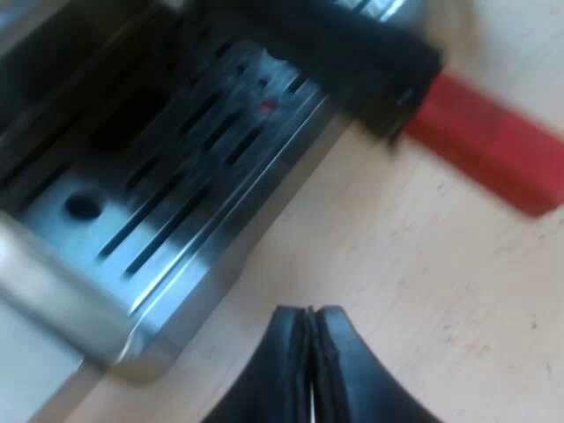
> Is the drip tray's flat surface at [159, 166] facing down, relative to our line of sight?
no
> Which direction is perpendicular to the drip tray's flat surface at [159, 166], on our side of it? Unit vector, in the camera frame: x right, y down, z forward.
[0.12, -0.39, -0.91]
